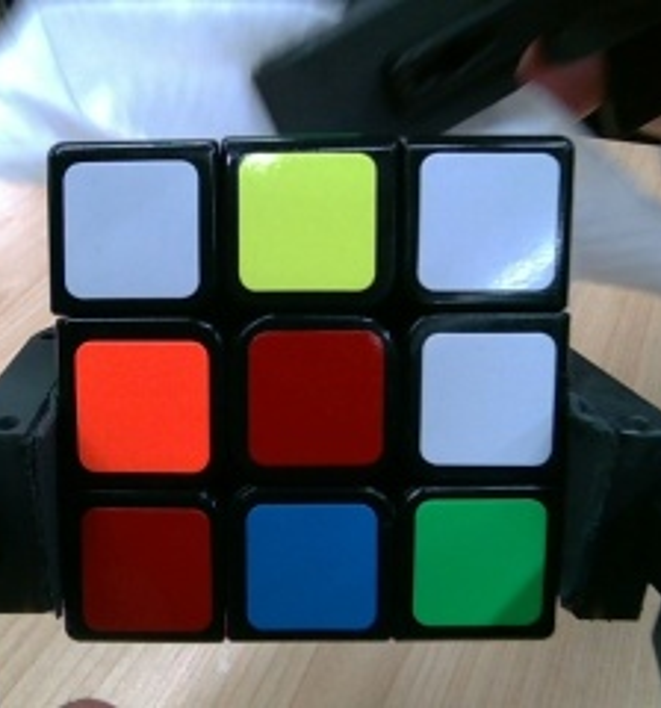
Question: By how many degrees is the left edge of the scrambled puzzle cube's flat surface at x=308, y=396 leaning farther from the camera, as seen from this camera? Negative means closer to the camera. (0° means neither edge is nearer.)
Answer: -6

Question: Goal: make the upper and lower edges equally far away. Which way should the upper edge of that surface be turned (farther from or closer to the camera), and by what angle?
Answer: Turn it 9 degrees farther from the camera

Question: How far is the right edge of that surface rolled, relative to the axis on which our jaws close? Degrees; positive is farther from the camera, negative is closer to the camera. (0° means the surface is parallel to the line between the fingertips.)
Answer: -2

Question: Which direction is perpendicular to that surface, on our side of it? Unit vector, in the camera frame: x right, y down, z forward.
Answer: (0.13, 0.09, -0.99)

